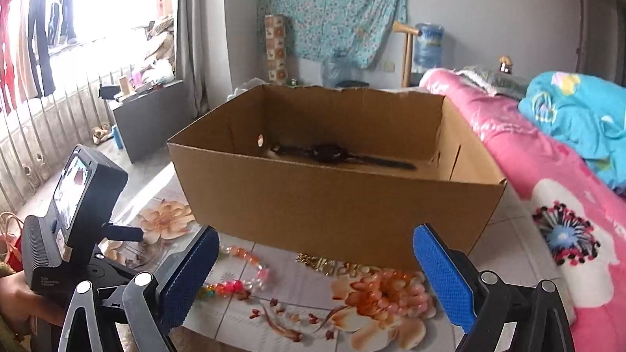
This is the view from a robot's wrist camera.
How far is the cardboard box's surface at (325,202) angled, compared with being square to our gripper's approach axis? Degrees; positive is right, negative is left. -14
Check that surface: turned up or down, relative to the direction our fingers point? down
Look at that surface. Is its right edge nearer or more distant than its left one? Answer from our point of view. nearer
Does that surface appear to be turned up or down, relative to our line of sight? down
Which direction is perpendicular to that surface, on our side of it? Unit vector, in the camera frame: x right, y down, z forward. x=-0.24, y=0.59, z=-0.77
